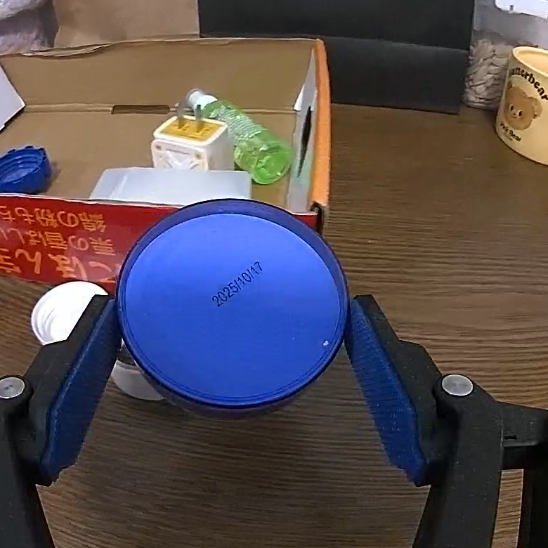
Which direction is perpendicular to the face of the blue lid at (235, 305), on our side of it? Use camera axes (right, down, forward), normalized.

x=0.12, y=-0.47, z=-0.88

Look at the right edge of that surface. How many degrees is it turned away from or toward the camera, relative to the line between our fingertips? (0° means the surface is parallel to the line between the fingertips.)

2° away from the camera.

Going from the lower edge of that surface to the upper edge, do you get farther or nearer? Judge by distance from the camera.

Farther.

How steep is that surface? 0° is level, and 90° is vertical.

16°.

